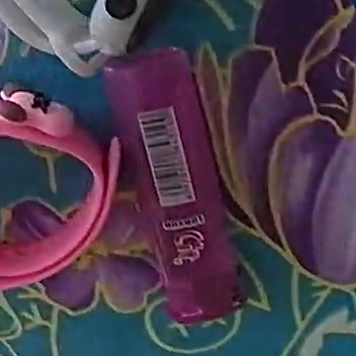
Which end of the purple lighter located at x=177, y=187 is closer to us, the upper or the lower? upper
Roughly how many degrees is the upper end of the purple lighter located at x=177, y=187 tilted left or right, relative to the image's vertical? left by 14 degrees
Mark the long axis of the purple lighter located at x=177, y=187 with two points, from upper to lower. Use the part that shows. x=145, y=52 and x=211, y=319
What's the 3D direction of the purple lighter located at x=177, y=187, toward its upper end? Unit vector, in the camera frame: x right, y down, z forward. x=-0.20, y=-0.87, z=-0.45
